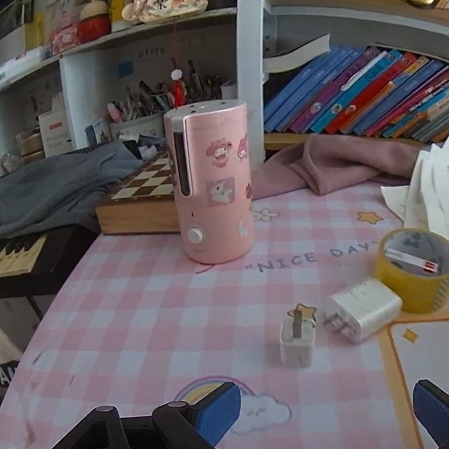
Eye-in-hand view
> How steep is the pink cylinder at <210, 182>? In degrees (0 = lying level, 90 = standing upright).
89 deg.
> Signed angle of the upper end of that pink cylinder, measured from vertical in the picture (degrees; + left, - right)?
6
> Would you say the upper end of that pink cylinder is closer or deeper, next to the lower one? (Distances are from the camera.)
Closer.
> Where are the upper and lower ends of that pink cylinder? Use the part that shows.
<204, 102> and <221, 263>
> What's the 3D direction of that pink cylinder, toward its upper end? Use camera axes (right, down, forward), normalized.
(-0.12, -0.87, -0.49)
